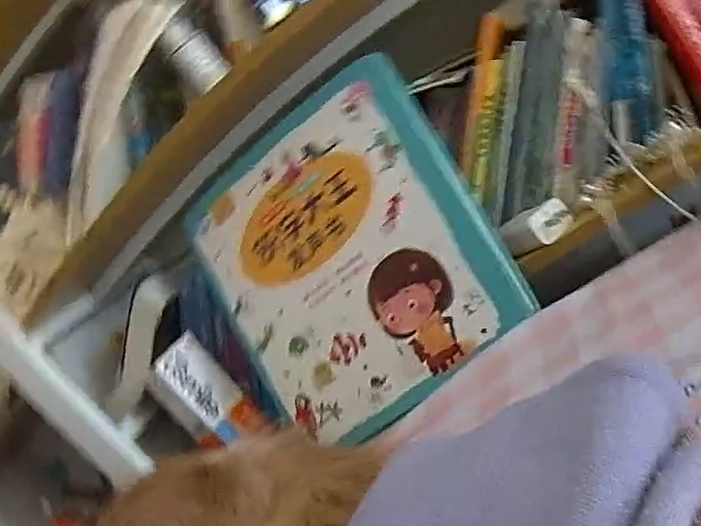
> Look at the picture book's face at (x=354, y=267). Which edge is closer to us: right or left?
The right edge.
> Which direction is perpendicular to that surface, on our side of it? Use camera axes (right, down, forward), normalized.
(-0.50, 0.00, -0.87)
